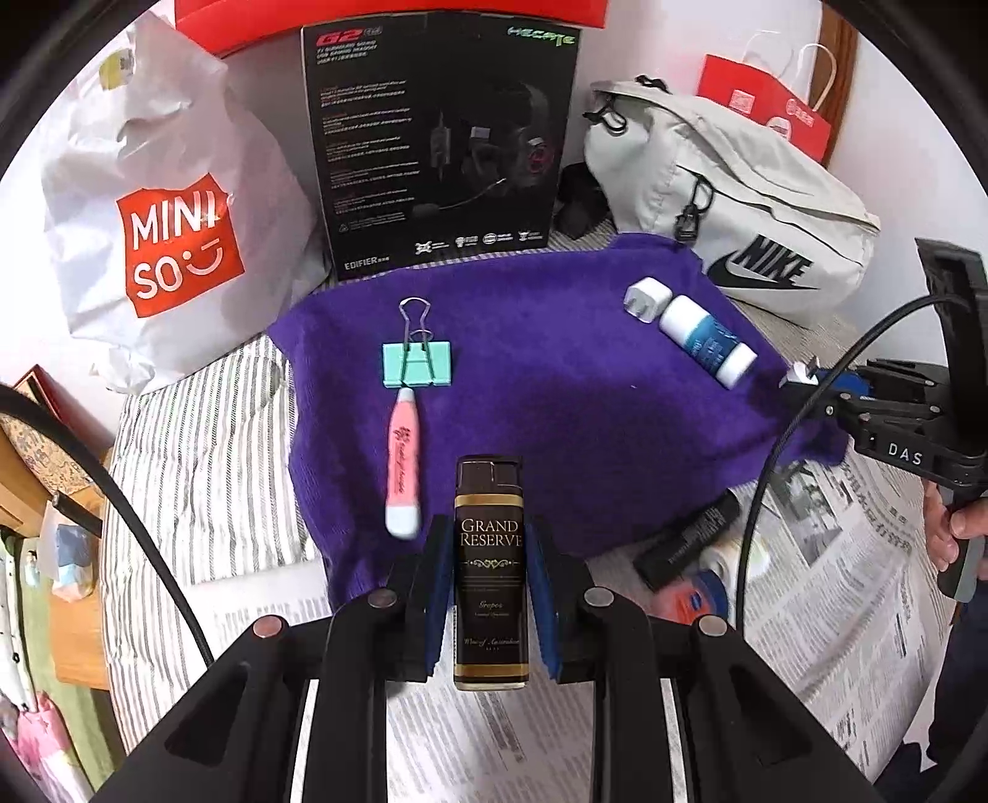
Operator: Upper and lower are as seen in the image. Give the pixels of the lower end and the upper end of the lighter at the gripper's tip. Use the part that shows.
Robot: (493, 690) and (489, 456)
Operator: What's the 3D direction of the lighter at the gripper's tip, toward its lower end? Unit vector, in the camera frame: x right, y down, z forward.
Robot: (0.02, 0.88, -0.48)
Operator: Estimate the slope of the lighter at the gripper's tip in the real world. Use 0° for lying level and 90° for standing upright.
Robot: 8 degrees
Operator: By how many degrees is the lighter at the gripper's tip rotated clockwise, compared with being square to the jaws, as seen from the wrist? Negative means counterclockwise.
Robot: -1
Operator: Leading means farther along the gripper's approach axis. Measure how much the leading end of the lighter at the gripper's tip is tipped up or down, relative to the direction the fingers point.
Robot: 50 degrees up
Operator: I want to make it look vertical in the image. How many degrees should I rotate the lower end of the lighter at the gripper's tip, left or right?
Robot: turn it 1 degree left
